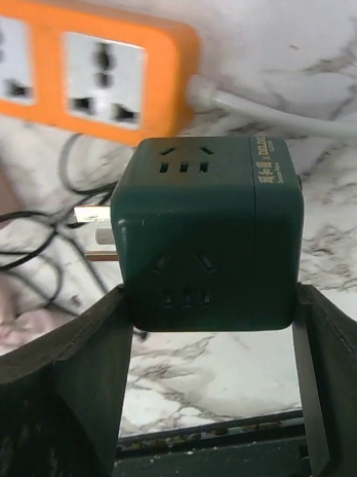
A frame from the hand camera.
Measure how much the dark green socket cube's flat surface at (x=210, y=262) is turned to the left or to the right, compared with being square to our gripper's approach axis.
To the right by 1°
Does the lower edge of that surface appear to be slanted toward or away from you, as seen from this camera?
Away from me
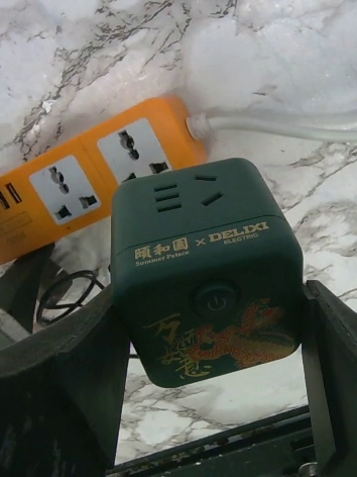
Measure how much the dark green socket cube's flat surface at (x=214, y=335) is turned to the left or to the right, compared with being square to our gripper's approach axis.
To the right by 14°
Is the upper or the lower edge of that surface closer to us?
The upper edge
